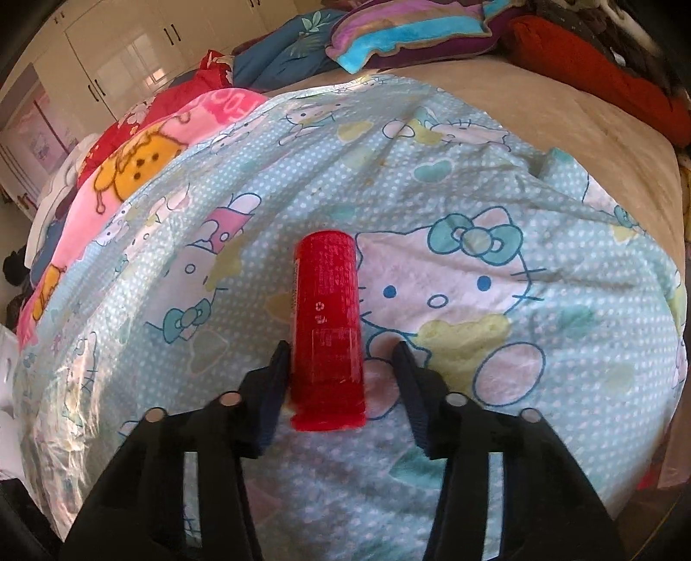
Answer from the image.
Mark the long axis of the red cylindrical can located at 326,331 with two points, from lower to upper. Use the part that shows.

326,431 and 328,230

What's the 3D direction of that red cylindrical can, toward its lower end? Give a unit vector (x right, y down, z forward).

(0.02, 0.88, -0.47)

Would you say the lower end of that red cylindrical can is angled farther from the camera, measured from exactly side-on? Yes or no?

No

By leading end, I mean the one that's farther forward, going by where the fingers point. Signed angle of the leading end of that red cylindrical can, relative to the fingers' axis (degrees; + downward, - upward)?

-48

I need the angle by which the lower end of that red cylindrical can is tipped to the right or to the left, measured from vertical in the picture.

1 deg to the left

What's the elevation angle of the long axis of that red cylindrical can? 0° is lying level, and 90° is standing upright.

4 deg

